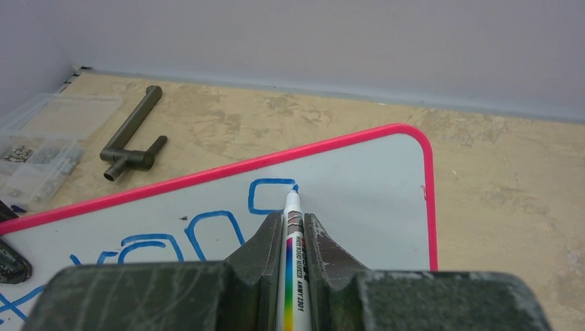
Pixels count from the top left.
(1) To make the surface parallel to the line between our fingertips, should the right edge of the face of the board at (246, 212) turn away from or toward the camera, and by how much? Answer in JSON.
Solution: {"turn": "toward", "degrees": 9}
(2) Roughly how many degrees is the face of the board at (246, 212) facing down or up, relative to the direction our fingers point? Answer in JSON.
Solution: {"direction": "up", "degrees": 31}
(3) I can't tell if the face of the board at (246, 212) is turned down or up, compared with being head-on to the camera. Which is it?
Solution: down
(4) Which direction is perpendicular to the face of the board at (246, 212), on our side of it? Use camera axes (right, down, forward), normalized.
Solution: (0.14, 0.25, -0.96)
